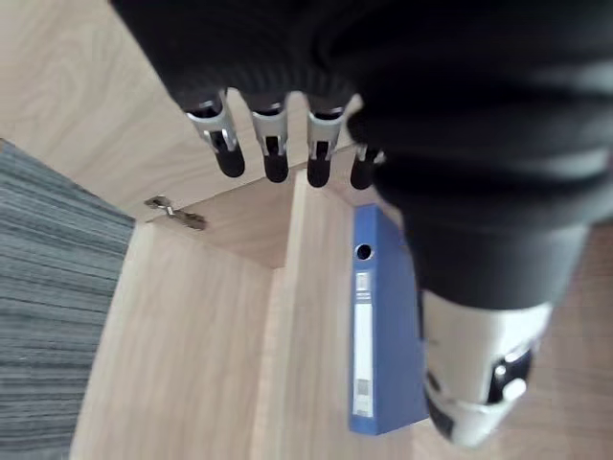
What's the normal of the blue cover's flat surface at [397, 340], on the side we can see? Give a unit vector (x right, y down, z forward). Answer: x=0.75, y=-0.15, z=-0.65
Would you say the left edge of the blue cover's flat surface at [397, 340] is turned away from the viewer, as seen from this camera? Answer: no
